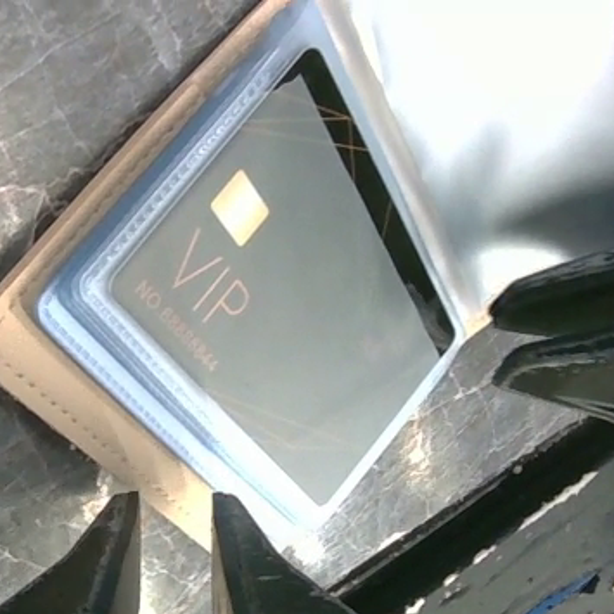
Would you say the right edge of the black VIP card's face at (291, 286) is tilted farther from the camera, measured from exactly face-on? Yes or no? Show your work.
Normal (right, down, forward): (0.63, 0.31, -0.71)
Result: Yes

